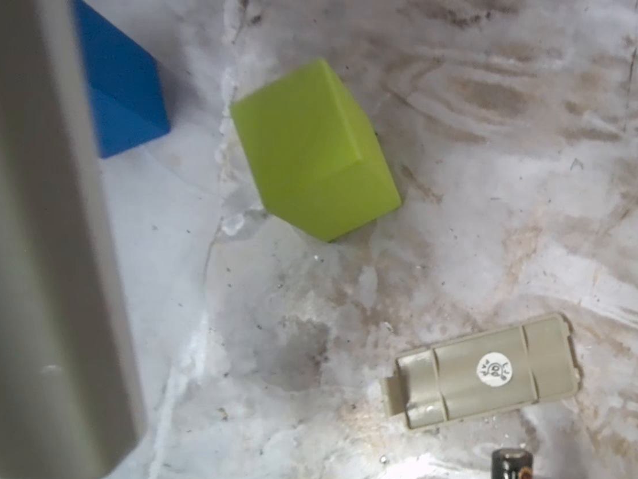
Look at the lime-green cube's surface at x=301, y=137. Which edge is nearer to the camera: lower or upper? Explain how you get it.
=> Normal (right, down, forward): (-0.51, -0.27, -0.82)
Result: Lower
